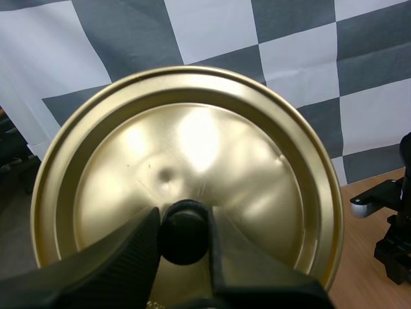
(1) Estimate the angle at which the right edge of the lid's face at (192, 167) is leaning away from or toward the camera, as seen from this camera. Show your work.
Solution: Normal (right, down, forward): x=-0.06, y=-0.03, z=-1.00
Result: 6 degrees toward the camera
